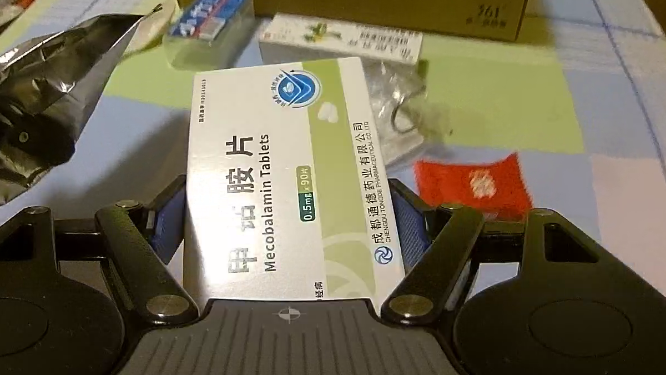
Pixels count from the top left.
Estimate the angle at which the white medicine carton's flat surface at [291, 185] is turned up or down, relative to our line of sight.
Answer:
Up by 24°
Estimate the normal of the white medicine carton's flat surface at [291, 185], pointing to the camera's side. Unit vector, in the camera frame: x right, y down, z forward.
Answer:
(0.01, -0.39, -0.92)
